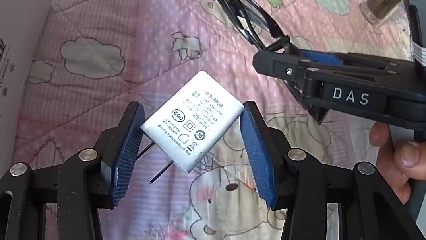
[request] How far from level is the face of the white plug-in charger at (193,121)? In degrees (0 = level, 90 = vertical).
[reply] 10 degrees
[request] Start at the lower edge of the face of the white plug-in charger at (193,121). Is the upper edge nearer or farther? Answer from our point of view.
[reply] farther
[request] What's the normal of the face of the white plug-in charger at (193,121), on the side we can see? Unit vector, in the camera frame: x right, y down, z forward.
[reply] (0.17, -0.25, -0.95)
